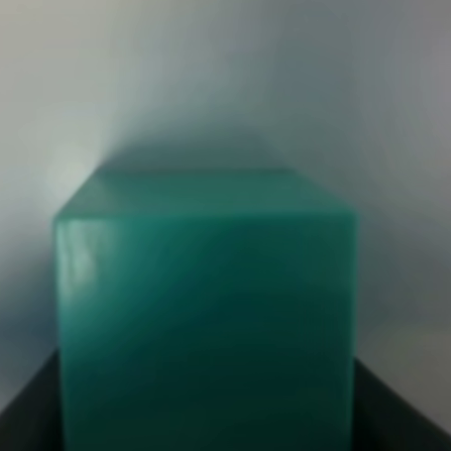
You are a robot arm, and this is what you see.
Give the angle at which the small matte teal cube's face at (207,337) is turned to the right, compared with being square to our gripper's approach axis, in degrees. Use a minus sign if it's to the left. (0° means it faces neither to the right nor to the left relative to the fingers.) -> 1
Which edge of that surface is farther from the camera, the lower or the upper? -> the lower edge
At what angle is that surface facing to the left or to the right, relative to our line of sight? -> to the right by 5°
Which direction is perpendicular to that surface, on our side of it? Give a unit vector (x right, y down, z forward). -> x=0.12, y=0.22, z=-0.97
